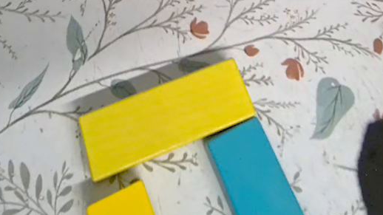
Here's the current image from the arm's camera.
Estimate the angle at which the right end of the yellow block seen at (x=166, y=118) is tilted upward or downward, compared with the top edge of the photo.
up by 22°
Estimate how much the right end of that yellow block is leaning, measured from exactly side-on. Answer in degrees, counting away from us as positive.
6
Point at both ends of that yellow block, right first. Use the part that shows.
(x=245, y=86) and (x=85, y=151)
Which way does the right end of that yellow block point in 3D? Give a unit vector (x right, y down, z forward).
[0.93, -0.35, 0.15]
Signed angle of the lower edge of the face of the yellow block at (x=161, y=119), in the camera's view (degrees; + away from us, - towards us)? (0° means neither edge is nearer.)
-5
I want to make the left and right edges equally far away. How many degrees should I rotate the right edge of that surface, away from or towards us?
turn it towards us by 4°
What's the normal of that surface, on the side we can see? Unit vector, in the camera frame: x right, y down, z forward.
[0.11, -0.11, -0.99]
